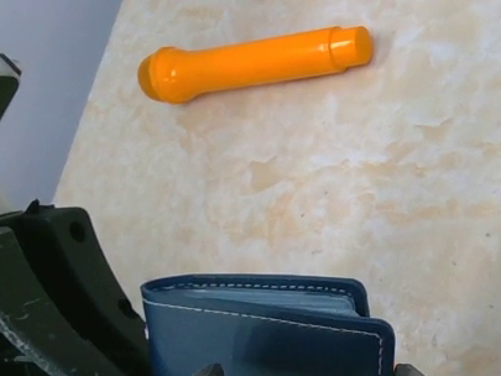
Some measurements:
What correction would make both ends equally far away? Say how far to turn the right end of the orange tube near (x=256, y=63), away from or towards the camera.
Turn it away from the camera by 40 degrees.

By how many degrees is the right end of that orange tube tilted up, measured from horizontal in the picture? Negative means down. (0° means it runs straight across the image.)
10

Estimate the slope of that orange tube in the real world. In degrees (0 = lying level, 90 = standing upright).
4 degrees.

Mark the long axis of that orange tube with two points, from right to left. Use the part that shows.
(x=372, y=44) and (x=139, y=83)

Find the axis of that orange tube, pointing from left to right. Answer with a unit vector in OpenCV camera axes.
(0.76, -0.02, -0.64)

